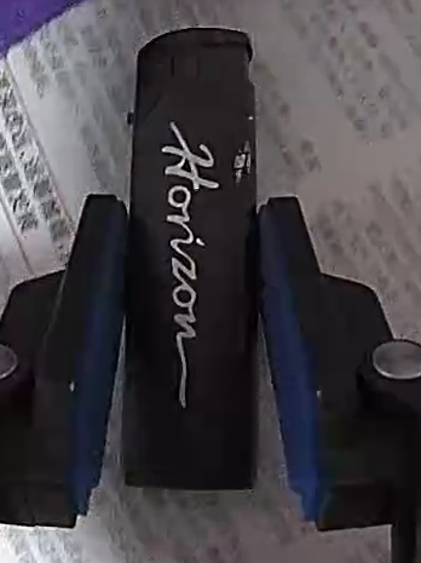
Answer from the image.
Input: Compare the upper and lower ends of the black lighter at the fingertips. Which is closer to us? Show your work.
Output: Ends: upper column 194, row 28; lower column 191, row 491
Axis, lower to upper (right, down, forward): [0.00, -0.99, 0.13]
Result: the lower end
